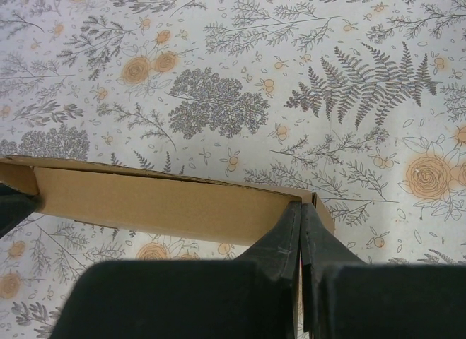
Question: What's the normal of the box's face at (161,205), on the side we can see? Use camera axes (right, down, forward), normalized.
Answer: (-0.44, 0.14, -0.89)

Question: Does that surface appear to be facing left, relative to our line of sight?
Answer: Yes

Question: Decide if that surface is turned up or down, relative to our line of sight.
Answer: Down

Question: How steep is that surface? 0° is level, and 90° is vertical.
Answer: 23°

